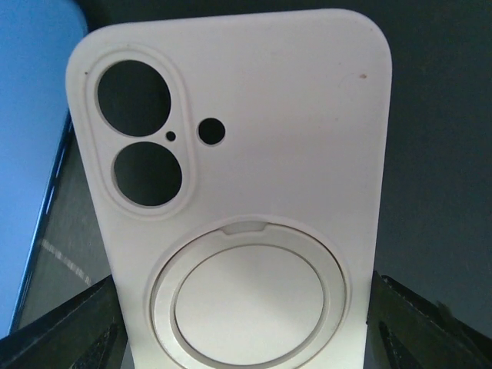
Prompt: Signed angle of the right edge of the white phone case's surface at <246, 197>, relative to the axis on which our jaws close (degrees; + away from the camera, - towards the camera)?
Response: 5

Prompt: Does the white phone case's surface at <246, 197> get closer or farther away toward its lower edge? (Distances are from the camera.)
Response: Farther away

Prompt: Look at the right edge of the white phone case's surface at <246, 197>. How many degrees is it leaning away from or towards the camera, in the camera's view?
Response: 5 degrees away from the camera

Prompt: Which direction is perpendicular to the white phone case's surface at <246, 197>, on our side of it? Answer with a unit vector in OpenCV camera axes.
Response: x=0.08, y=0.28, z=-0.96

